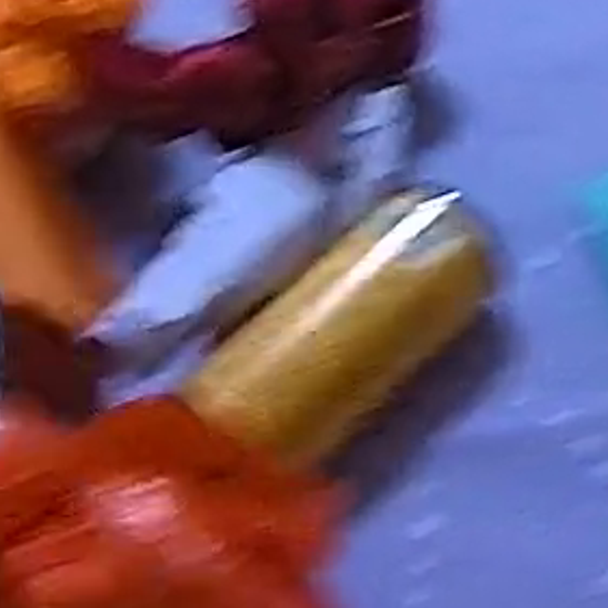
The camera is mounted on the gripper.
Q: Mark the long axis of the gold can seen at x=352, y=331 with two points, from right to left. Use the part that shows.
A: x=471, y=210 and x=232, y=449
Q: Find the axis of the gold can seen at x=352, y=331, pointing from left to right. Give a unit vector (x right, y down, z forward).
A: (0.69, -0.68, 0.23)
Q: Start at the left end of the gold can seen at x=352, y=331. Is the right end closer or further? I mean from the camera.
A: further
